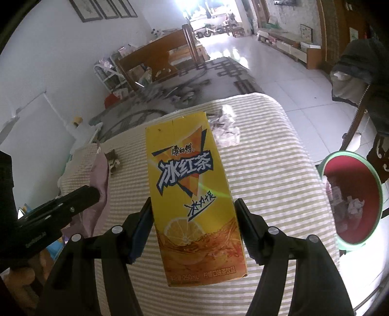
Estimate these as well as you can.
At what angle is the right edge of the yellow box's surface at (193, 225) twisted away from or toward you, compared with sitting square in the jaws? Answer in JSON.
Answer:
{"direction": "toward", "degrees": 8}
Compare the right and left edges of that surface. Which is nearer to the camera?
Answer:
the right edge
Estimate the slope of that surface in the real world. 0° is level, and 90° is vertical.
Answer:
16 degrees
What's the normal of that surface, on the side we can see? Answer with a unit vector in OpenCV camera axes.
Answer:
(-0.15, -0.42, -0.89)
